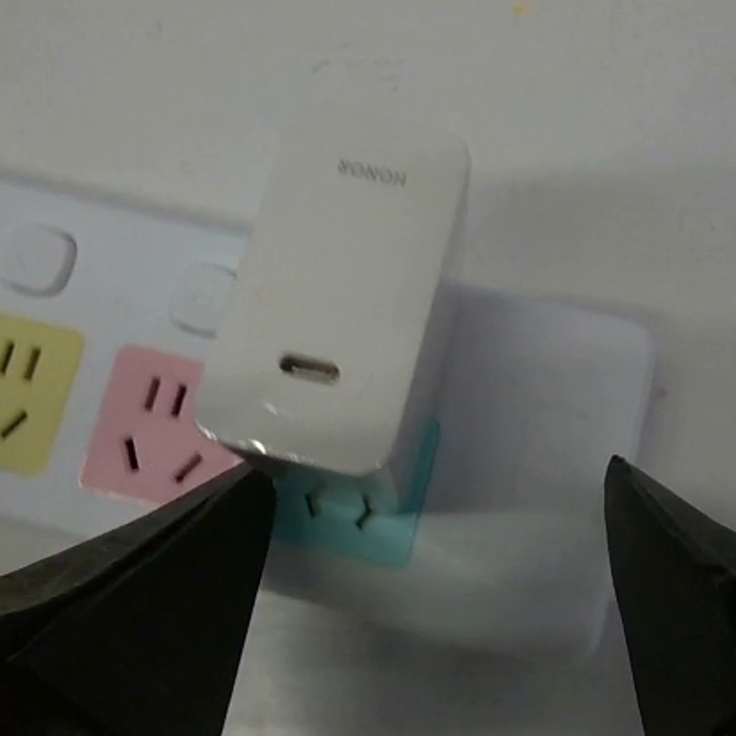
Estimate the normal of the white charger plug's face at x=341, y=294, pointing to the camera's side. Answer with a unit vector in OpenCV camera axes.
(-0.15, -0.22, -0.96)
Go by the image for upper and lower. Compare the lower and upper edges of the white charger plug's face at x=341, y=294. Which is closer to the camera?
The lower edge
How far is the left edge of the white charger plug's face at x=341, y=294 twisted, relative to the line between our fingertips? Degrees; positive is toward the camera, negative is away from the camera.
-1
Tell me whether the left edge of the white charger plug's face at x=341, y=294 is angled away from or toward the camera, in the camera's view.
Away from the camera
